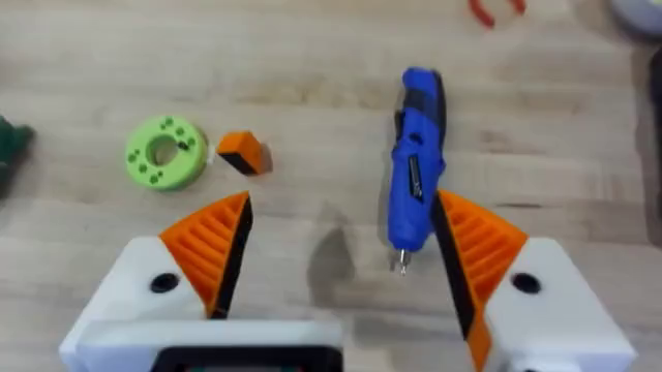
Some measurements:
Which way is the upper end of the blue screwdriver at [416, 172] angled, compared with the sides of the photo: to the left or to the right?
To the right
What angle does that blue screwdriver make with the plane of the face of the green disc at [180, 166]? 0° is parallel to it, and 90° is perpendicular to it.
2°
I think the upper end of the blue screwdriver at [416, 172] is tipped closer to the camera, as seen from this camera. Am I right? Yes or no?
No
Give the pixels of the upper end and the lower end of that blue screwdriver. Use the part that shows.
[431, 68] and [401, 274]
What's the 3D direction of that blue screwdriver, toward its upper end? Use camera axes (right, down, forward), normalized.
x=0.20, y=-0.94, z=0.27
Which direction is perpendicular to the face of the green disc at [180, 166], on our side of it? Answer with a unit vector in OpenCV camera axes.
x=-0.09, y=-0.25, z=-0.96
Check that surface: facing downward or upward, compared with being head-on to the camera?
Upward
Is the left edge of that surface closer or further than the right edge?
Further
